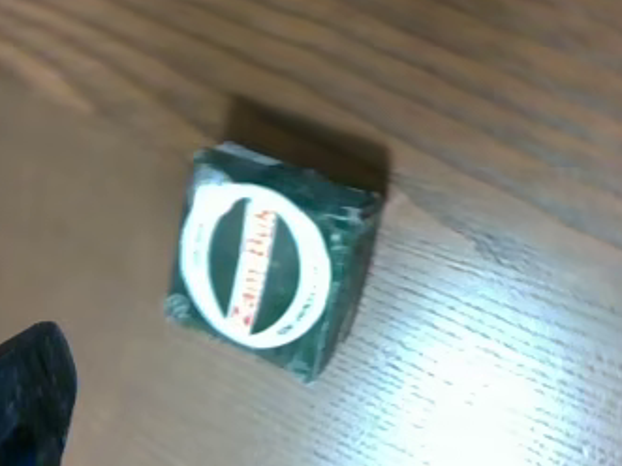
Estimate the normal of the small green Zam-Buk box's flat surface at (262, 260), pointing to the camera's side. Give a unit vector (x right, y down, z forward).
(-0.42, 0.27, -0.87)
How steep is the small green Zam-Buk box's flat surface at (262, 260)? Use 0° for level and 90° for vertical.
1°
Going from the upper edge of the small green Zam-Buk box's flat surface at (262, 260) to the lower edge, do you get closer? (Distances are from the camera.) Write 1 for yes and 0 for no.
0
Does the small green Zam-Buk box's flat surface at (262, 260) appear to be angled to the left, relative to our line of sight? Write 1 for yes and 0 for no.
1
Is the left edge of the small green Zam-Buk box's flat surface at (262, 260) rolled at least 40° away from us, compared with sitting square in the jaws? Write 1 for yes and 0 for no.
0
